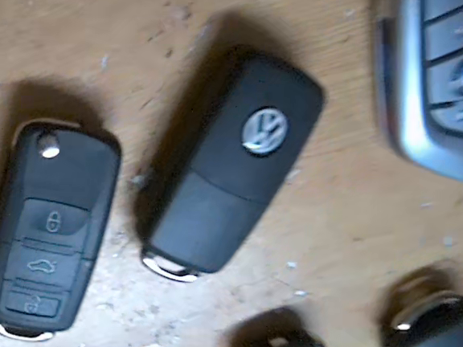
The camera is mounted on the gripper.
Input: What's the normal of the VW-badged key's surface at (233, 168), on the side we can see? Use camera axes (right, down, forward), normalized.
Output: x=0.43, y=0.34, z=-0.84
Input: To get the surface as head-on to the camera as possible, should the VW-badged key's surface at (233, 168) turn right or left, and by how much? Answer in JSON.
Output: {"turn": "left", "degrees": 27}
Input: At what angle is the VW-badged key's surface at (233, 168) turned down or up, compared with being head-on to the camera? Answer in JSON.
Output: {"direction": "down", "degrees": 21}
